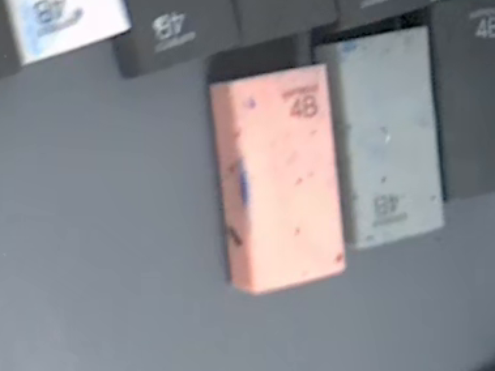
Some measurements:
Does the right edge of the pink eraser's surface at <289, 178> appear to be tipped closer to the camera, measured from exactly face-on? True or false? False.
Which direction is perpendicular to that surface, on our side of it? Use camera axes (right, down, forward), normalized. (0.62, 0.04, -0.78)
